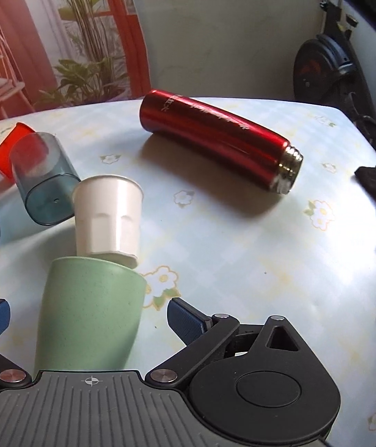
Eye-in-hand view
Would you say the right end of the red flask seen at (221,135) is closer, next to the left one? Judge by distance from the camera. Yes.
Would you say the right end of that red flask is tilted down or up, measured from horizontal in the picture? Down.
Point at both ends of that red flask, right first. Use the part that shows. (296,177) and (141,103)
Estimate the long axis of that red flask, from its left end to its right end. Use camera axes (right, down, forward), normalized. (0.77, 0.54, -0.33)
